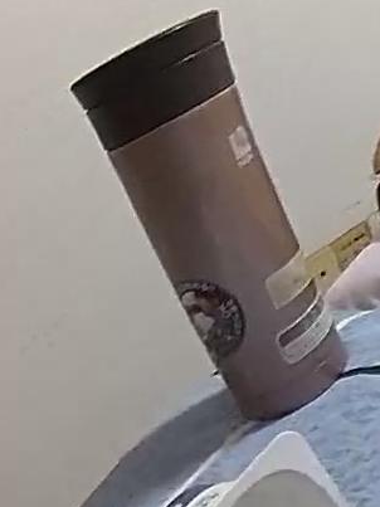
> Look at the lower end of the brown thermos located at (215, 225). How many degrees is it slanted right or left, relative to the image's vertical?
23° right
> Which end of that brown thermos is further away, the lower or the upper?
the lower end
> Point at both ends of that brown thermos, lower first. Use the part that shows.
(300, 407) and (144, 41)
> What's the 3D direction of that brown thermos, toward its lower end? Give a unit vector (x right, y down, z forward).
x=0.45, y=0.87, z=0.20
